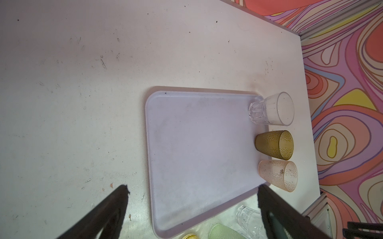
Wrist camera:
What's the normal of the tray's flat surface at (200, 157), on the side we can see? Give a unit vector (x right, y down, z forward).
x=0.49, y=-0.06, z=-0.87
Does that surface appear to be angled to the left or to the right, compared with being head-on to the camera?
right
